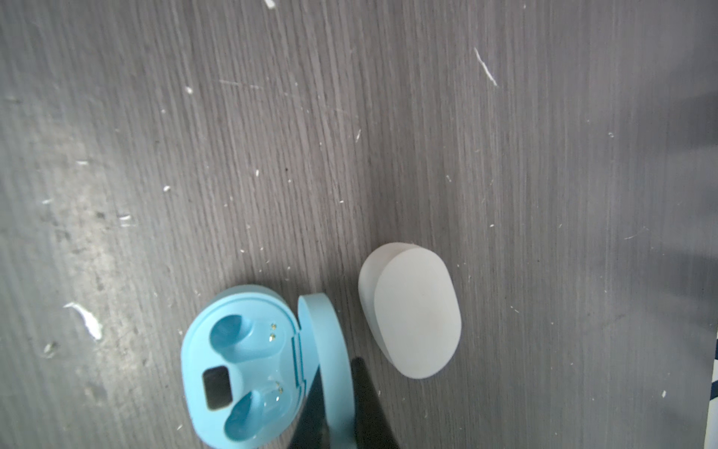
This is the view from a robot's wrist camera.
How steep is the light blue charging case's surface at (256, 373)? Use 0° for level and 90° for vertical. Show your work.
Normal (right, down, forward): x=0.42, y=0.08, z=-0.90
Up: x=0.38, y=0.10, z=-0.92
Result: 2°
